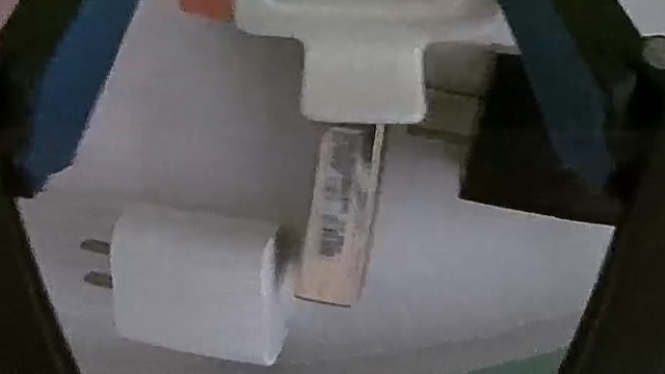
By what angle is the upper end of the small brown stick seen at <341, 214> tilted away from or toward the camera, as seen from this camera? toward the camera by 23°
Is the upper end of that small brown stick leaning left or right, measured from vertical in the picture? right
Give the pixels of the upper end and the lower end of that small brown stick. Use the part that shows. <353, 123> and <326, 304>
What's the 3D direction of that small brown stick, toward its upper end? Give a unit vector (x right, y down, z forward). [0.11, -0.93, -0.34]
